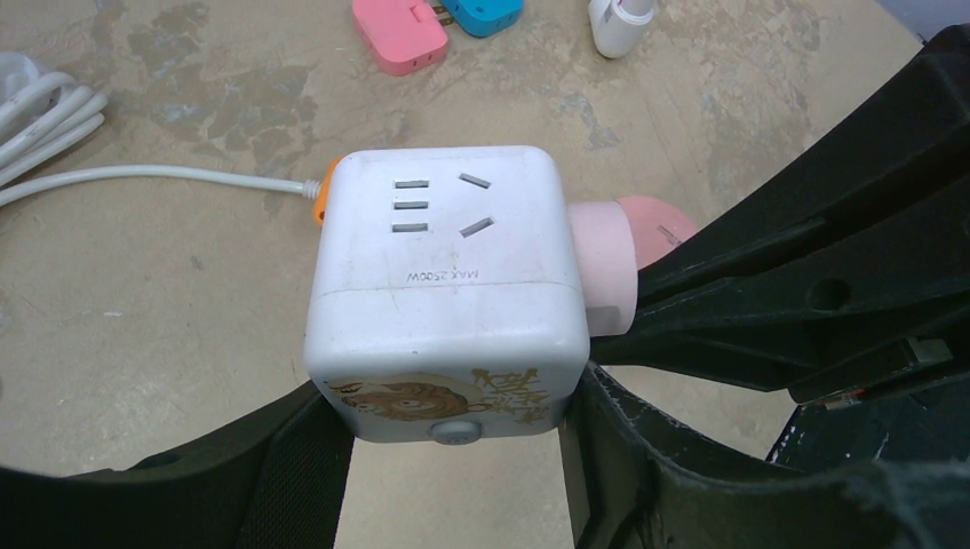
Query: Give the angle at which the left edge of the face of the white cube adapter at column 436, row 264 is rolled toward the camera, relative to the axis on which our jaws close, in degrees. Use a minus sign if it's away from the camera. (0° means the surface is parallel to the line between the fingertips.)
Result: -1
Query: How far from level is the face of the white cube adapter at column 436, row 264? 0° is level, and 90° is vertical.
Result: 19 degrees.
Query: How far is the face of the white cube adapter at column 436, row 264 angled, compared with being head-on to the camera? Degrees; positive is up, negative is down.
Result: 32
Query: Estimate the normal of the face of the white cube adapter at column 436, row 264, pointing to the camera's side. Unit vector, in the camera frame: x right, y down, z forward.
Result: [-0.01, -0.51, -0.86]
